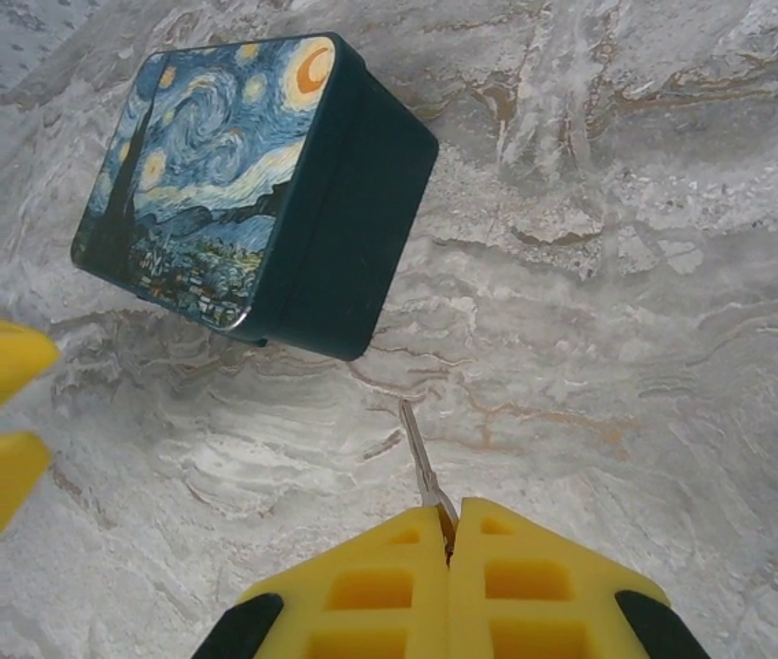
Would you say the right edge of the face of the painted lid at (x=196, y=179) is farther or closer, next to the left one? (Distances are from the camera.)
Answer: Closer
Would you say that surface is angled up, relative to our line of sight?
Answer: Yep
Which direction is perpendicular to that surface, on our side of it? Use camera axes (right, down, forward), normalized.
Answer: [-0.60, -0.22, -0.77]
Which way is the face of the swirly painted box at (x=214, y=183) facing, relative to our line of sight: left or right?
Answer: Left
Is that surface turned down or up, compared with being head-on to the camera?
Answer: Up
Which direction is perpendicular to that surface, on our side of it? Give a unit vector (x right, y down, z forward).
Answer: [-0.60, -0.22, -0.77]
